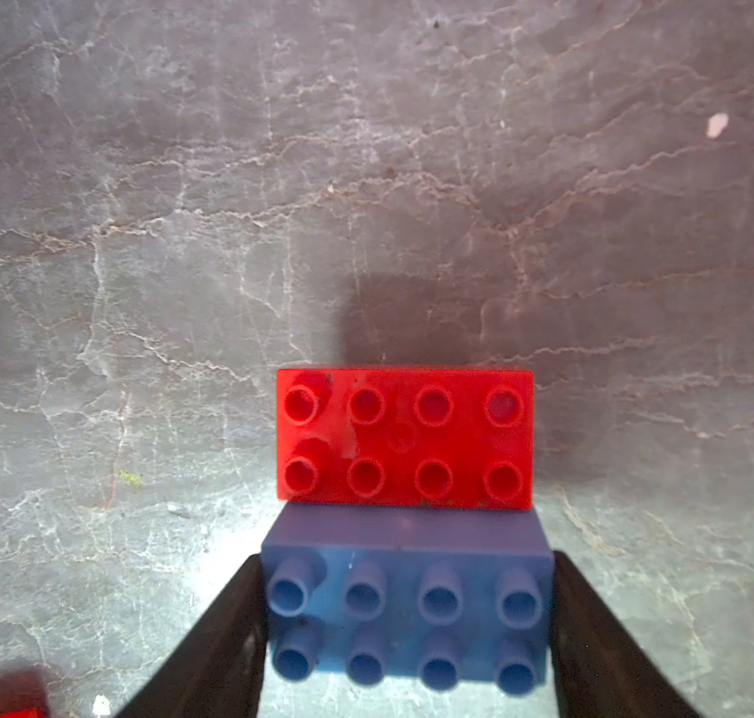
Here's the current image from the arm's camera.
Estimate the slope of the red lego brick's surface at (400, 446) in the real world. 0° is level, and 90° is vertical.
2 degrees
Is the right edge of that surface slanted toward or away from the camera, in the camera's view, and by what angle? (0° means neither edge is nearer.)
8 degrees toward
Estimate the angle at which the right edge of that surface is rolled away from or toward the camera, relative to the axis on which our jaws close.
6 degrees toward
